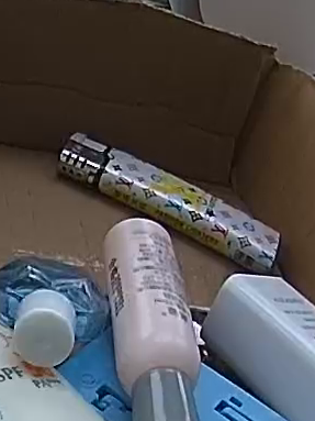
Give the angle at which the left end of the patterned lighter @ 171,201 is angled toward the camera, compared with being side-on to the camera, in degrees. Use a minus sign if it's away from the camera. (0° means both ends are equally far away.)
-4

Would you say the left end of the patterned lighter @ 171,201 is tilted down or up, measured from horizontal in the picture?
up

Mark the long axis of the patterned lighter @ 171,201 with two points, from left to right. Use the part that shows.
61,149 and 277,261

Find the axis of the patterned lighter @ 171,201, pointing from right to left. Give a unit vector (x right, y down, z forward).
x=-0.90, y=-0.43, z=0.08

